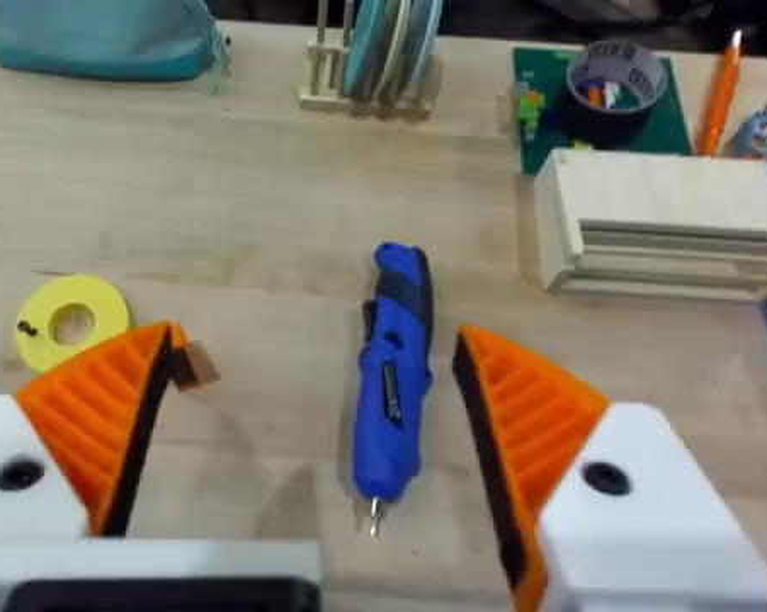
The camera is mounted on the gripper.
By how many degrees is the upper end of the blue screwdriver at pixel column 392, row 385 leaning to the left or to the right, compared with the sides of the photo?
Right by 5 deg.
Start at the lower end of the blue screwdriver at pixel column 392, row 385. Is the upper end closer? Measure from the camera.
No.
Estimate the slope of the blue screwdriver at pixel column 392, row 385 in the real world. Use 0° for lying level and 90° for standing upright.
2 deg.
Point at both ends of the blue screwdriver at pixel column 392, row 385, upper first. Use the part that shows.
column 404, row 244 and column 379, row 535
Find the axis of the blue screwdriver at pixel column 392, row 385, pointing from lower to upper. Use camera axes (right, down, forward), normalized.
x=0.09, y=-0.89, z=0.45
